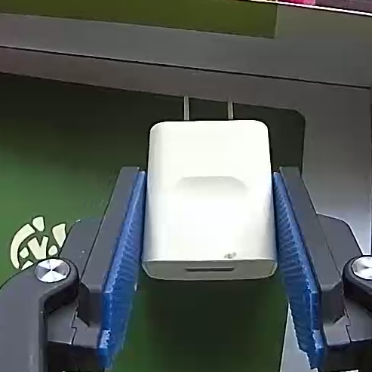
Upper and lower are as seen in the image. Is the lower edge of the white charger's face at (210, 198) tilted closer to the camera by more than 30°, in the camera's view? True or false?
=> false
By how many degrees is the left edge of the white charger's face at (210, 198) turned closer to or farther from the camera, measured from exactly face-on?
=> 0°
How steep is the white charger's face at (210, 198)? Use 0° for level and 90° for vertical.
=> 1°
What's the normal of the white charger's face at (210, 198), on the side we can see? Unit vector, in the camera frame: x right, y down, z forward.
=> (-0.05, -0.40, -0.92)
